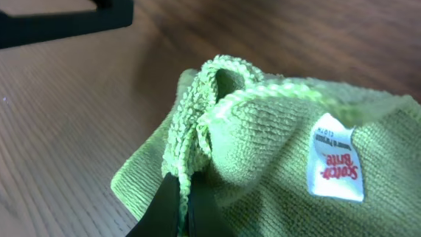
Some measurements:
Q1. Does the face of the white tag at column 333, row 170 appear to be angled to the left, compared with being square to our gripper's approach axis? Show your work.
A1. Normal (right, down, forward): [-0.12, -0.11, -0.99]
Fingers: [-0.09, -0.47, 0.88]
Result: Yes

